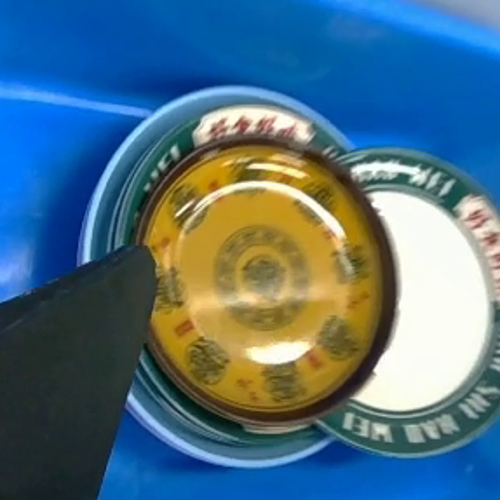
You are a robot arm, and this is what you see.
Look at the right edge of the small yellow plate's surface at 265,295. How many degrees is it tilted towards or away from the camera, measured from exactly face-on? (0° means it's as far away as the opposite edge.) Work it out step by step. Normal (right, down, forward): [0.42, -0.15, -0.90]
Result: away by 26 degrees
